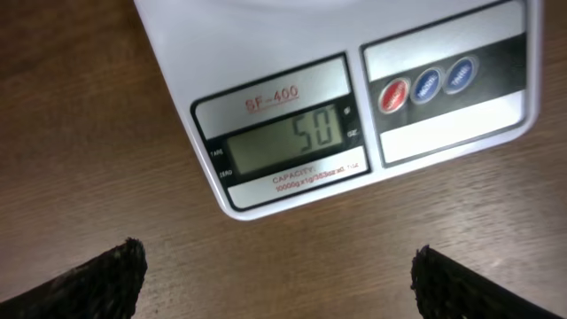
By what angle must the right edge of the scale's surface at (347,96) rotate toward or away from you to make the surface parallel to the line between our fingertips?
turn it toward me by 3 degrees

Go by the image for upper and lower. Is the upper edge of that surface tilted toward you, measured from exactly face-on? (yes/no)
yes

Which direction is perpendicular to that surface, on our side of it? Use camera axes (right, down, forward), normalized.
[0.05, 0.34, -0.94]

